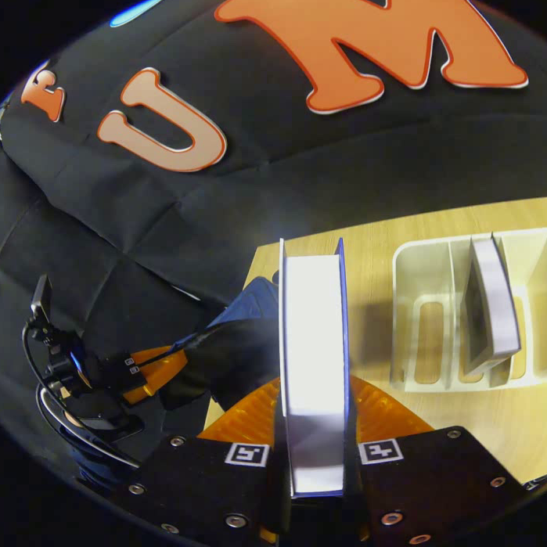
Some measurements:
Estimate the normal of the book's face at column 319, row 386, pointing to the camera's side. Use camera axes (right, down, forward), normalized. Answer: [-0.14, -0.36, -0.92]
